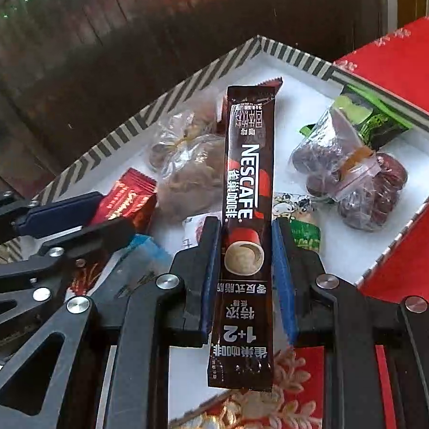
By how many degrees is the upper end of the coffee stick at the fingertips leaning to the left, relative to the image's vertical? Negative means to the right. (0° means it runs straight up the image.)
-2
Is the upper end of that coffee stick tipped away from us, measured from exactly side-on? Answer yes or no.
yes
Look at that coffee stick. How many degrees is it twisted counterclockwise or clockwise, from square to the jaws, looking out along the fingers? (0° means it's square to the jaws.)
CW by 3 deg
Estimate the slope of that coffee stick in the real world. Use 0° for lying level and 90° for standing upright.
9 deg
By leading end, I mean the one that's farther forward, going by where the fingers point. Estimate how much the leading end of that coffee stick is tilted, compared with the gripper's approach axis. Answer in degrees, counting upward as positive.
46
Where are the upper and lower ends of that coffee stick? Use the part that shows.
(251, 81) and (240, 391)
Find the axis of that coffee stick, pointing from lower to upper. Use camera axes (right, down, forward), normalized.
[0.08, -0.95, 0.31]
